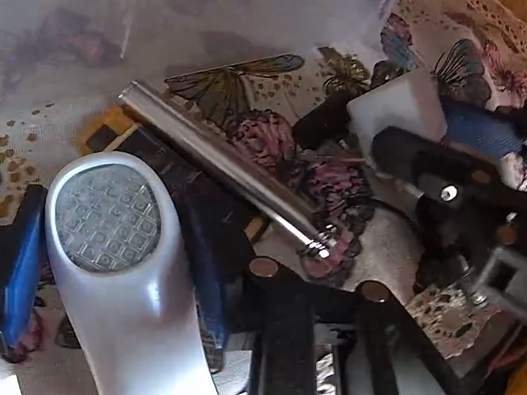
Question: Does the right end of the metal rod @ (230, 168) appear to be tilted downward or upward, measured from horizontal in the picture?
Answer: down

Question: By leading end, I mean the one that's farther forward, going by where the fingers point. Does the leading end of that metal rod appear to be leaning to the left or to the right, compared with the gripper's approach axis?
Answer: left

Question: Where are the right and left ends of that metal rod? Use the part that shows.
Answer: (334, 248) and (124, 88)

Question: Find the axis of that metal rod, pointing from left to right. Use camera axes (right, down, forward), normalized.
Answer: x=0.79, y=0.61, z=-0.03

